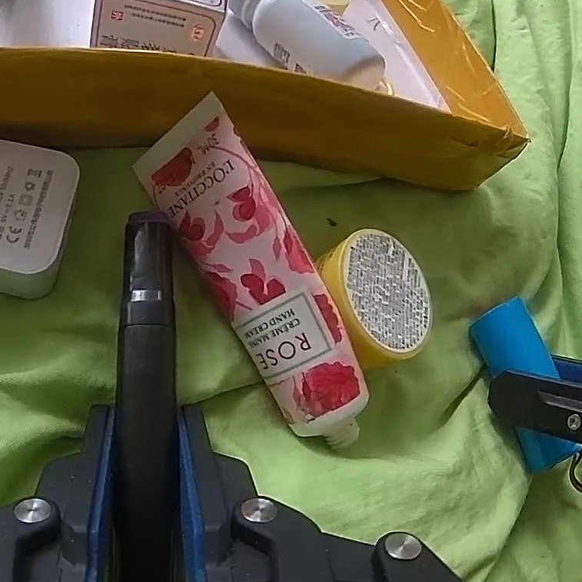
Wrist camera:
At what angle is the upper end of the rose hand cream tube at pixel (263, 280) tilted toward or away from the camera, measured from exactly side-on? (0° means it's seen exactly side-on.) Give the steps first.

Ends: upper (166, 118); lower (349, 448)
Axis, lower to upper (right, down, forward): [-0.49, -0.87, 0.06]
Result: 7° away.

